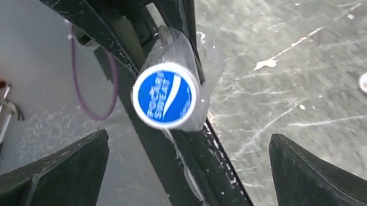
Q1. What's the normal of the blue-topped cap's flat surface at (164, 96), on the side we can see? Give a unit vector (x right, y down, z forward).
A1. (-0.11, 0.11, -0.99)

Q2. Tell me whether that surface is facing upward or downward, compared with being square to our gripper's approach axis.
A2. up

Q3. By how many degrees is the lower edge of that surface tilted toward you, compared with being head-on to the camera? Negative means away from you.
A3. -5

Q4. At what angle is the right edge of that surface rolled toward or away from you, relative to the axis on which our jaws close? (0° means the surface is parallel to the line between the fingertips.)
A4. toward by 3 degrees

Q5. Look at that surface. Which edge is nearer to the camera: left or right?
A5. right

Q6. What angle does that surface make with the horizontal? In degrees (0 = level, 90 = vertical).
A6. 19 degrees

